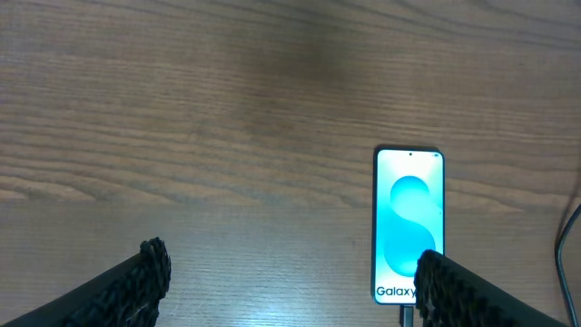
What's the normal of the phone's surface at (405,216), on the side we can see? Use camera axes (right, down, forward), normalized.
x=0.06, y=-0.08, z=-0.99
